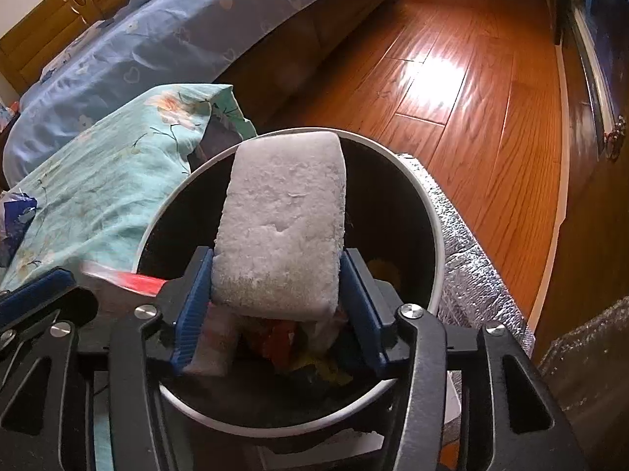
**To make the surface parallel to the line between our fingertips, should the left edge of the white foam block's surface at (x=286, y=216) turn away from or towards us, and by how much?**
Turn it towards us by 15 deg.

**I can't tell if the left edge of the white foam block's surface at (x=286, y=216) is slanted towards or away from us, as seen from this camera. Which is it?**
Away.

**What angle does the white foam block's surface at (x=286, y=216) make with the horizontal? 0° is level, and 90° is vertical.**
10 deg.

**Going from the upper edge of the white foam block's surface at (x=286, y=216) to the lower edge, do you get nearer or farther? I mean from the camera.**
Nearer.

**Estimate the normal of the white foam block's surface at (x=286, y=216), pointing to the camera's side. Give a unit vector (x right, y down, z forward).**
[-0.13, -0.36, -0.92]

